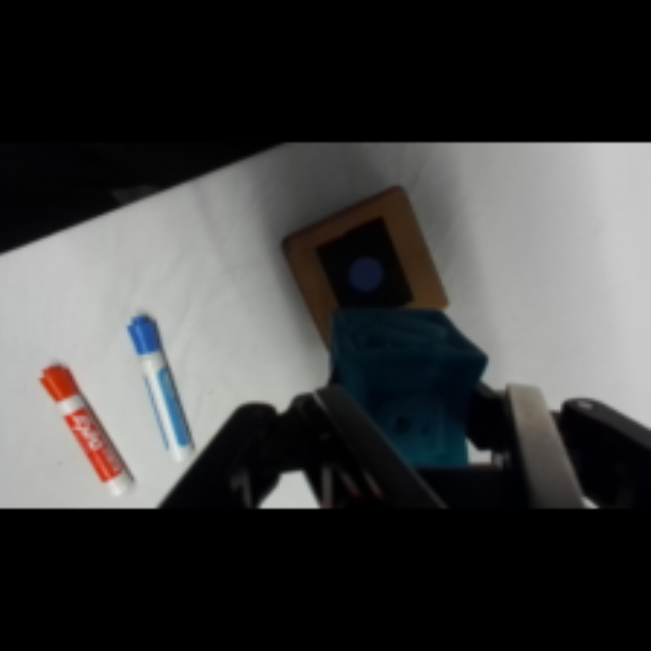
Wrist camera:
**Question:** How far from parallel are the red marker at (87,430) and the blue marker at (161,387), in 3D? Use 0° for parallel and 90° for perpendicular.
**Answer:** 13 degrees.

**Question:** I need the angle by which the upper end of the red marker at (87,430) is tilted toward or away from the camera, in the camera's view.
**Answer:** Toward by 5 degrees.

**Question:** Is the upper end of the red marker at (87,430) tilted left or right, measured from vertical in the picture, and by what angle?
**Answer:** Left by 31 degrees.

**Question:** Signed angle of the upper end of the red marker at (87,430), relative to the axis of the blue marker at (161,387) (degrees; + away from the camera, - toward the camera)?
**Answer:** 9

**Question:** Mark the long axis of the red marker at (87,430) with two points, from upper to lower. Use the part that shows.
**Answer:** (49,367) and (124,491)

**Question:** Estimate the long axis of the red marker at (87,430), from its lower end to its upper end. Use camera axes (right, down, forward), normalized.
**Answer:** x=-0.43, y=-0.90, z=-0.12

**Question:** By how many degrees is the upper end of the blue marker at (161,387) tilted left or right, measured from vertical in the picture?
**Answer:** Left by 17 degrees.

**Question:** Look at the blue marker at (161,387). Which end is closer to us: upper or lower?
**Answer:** Upper.

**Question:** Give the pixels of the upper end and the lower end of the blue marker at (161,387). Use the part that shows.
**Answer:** (139,315) and (183,459)

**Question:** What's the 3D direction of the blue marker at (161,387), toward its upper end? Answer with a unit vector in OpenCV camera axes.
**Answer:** x=-0.21, y=-0.97, z=-0.16

